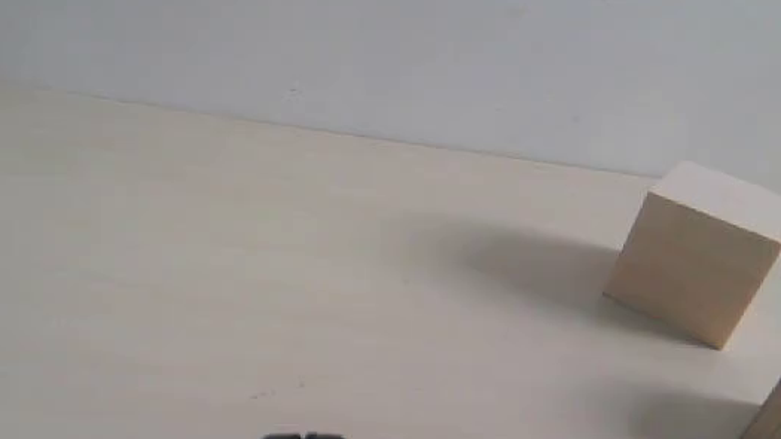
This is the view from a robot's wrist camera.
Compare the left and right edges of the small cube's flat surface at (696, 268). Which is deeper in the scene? The left edge.
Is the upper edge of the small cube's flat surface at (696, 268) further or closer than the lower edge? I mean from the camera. Closer.
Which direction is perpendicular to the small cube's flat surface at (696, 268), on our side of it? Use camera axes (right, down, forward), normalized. x=-0.61, y=0.37, z=-0.70
